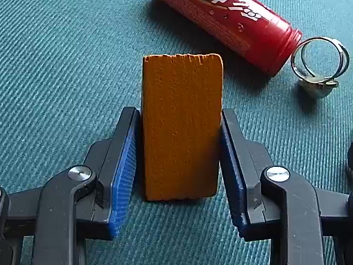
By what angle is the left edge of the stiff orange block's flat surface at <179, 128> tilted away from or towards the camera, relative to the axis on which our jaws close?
towards the camera by 5°
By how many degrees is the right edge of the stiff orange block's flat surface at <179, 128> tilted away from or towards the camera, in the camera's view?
away from the camera by 7°
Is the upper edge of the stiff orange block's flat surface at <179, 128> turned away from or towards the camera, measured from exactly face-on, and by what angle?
towards the camera by 19°
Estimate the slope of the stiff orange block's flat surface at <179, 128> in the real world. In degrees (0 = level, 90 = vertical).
45°
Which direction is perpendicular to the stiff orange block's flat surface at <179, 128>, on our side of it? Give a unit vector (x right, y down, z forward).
(0.10, 0.34, -0.93)
